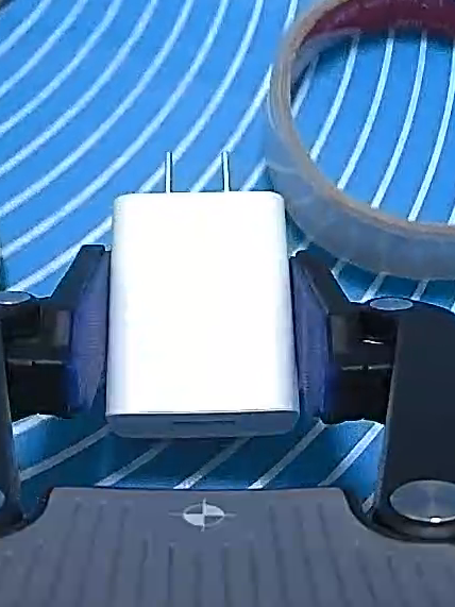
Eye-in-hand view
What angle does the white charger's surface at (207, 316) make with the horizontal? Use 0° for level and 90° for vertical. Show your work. Normal (right, down, forward): x=0.02, y=-0.38, z=-0.93
Up: x=0.07, y=-0.35, z=-0.93
Result: 3°.
